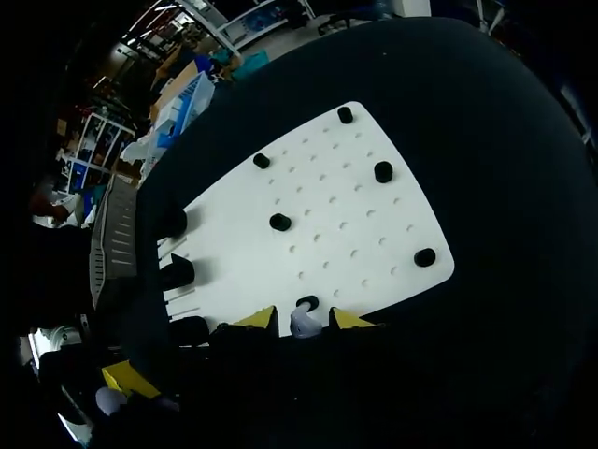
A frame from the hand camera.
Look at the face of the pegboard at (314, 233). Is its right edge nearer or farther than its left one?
Nearer
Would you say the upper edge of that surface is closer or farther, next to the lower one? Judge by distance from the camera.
Farther
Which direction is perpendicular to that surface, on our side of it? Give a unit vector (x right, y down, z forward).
(-0.40, -0.18, -0.90)
